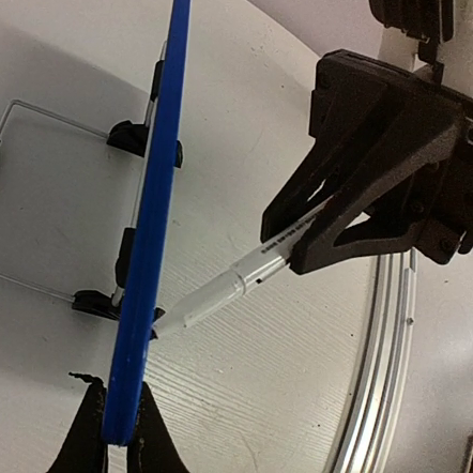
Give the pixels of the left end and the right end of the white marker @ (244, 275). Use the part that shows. (157, 336) and (326, 209)
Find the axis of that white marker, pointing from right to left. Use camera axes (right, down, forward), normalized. (-0.76, 0.53, -0.39)
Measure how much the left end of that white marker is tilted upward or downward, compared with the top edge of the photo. 37 deg downward
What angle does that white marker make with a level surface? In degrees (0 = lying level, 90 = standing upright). 18 deg
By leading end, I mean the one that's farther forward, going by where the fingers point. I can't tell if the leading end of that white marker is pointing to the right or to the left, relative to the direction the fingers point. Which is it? to the right
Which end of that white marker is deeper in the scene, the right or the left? the right end
